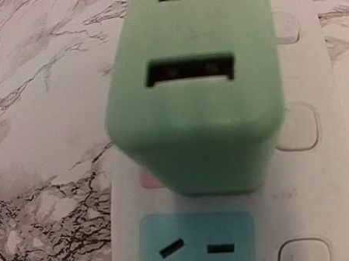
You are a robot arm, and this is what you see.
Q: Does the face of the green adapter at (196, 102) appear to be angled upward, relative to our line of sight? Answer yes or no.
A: yes
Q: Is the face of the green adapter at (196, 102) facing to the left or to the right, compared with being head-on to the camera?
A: to the left
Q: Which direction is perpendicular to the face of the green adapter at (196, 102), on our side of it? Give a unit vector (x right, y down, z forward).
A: [-0.27, -0.36, -0.89]
